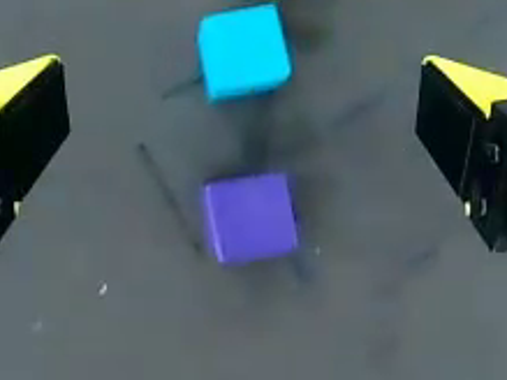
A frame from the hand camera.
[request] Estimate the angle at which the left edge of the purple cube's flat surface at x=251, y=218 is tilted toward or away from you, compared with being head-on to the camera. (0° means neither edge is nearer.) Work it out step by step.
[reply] Normal (right, down, forward): x=0.03, y=0.05, z=-1.00
Result: Toward me by 1 degree
